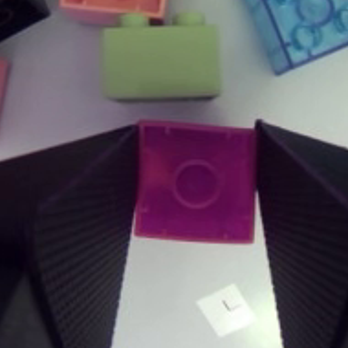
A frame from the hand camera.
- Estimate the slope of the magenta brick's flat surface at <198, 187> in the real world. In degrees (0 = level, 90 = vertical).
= 9 degrees
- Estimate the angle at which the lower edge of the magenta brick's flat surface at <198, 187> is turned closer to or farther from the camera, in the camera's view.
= 16 degrees farther
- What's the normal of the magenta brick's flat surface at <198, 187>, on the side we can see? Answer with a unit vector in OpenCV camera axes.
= (-0.10, 0.24, -0.97)
